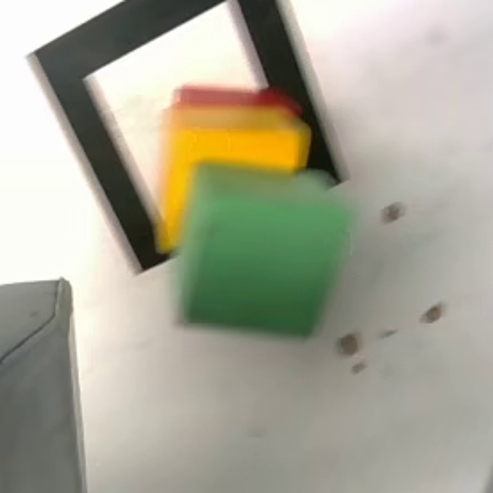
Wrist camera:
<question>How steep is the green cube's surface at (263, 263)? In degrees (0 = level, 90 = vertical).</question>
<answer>3 degrees</answer>
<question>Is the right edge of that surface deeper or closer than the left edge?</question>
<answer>Deeper</answer>
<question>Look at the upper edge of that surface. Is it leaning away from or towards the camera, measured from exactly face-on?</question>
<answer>Towards the camera</answer>
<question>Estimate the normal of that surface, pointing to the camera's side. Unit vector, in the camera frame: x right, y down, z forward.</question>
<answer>x=0.13, y=0.38, z=-0.91</answer>
